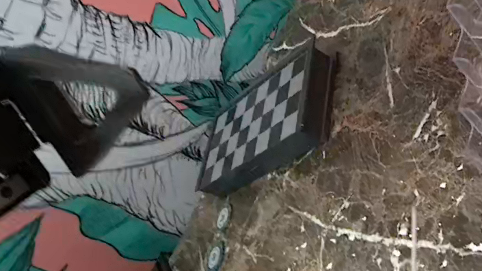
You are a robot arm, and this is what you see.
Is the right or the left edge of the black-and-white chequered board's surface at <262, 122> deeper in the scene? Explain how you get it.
Normal (right, down, forward): (-0.85, -0.37, -0.37)
Result: left
